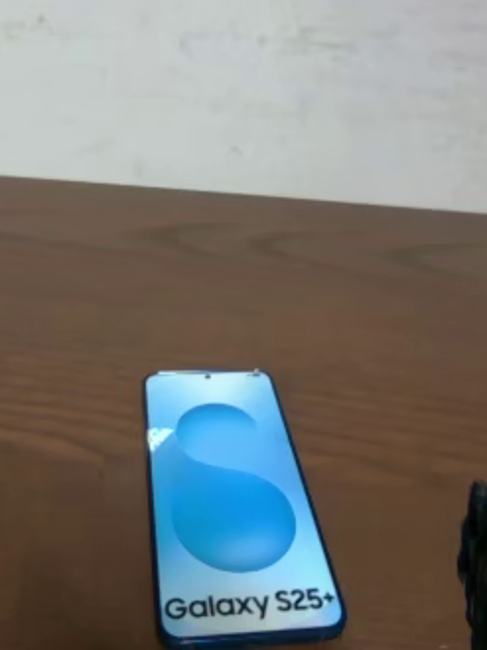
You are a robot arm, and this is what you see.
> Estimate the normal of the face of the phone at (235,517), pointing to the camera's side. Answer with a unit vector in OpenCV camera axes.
[0.09, -0.81, -0.57]
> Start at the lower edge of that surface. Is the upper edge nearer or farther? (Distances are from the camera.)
farther
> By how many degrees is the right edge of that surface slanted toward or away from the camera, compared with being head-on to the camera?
away from the camera by 7 deg
